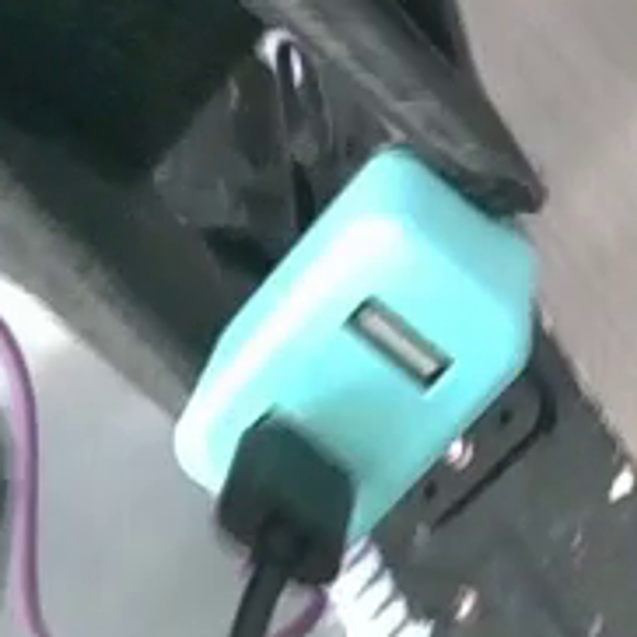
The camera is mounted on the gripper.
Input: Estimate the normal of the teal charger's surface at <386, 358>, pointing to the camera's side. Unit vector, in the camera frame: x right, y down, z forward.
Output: [-0.15, 0.22, -0.96]
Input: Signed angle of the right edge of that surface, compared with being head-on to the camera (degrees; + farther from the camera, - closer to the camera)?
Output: -7
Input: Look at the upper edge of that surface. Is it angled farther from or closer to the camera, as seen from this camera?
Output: closer to the camera
